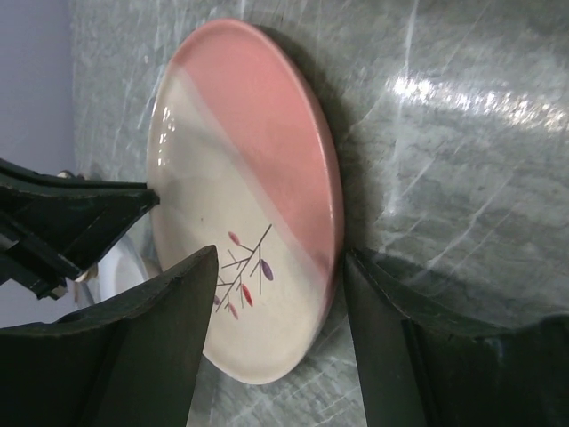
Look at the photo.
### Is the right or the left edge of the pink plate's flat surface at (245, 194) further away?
left

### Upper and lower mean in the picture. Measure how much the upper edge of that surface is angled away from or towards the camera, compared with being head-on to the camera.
towards by 8 deg

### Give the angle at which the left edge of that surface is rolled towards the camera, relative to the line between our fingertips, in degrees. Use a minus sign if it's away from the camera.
-49

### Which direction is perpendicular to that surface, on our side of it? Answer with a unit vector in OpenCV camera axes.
x=-0.77, y=0.11, z=-0.63

